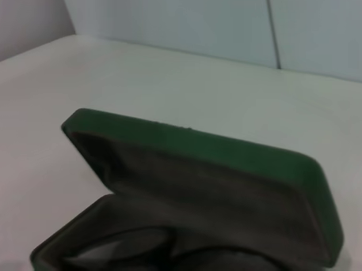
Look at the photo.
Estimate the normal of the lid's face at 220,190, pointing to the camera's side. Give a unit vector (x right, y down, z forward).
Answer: x=-0.52, y=0.75, z=-0.42
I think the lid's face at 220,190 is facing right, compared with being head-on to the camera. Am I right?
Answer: no
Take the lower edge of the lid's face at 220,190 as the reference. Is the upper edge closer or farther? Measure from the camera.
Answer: closer
